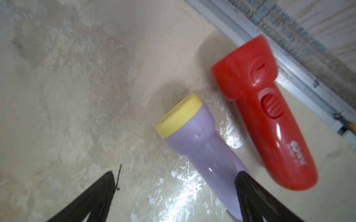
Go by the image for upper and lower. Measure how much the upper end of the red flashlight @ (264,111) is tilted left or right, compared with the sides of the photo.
Left by 25°
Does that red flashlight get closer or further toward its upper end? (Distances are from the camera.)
Closer
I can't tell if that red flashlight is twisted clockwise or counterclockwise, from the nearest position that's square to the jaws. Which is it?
Counterclockwise
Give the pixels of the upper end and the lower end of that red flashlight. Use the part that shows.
(236,49) and (301,190)
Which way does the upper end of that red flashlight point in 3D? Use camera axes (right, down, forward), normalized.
(-0.49, -0.87, -0.10)
